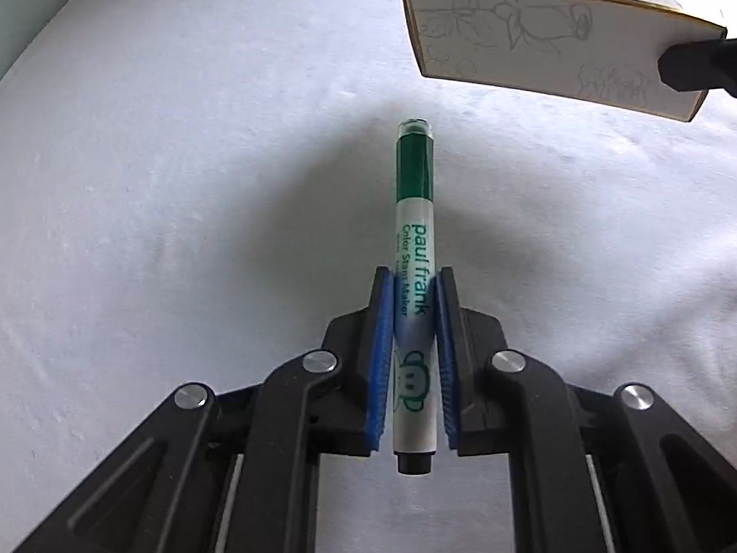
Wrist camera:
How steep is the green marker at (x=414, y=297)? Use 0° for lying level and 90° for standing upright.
1°
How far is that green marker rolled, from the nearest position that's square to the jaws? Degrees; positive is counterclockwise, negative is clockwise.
0
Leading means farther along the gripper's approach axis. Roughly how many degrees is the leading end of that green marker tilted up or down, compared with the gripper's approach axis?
46° up
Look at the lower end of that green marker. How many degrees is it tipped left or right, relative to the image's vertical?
0°
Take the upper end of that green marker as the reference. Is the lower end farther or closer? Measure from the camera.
Closer
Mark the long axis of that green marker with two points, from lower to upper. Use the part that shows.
(x=413, y=473) and (x=415, y=119)
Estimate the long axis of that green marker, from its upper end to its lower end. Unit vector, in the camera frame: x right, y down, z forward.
[-0.05, 0.96, -0.28]
